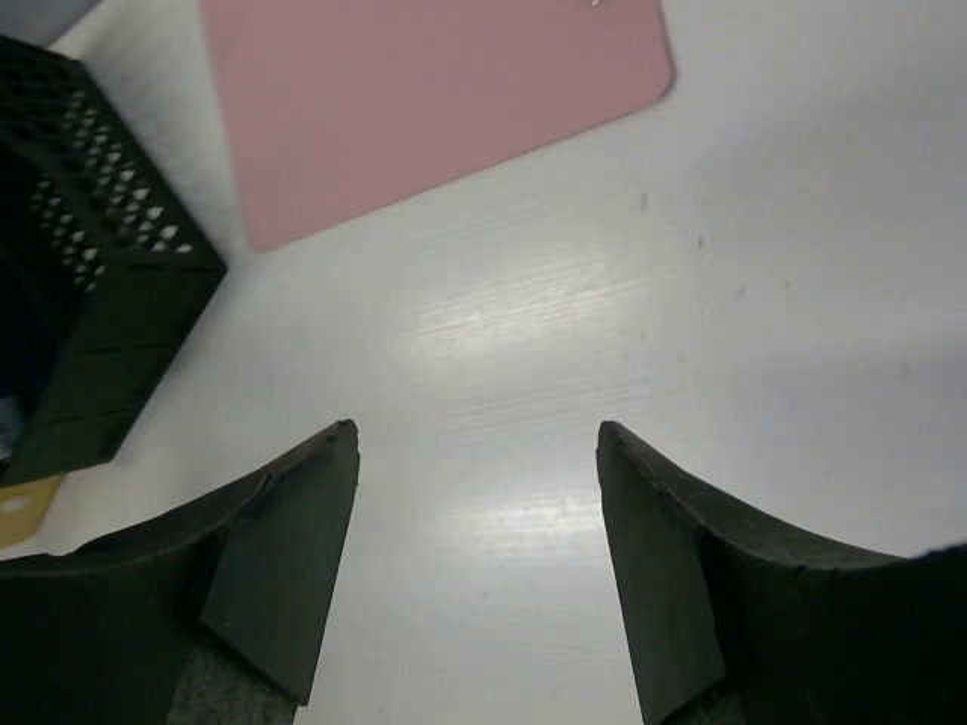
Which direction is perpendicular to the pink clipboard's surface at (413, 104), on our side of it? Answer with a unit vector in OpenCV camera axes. (-0.48, 0.10, -0.87)
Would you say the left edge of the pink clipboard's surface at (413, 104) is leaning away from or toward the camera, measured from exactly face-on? away
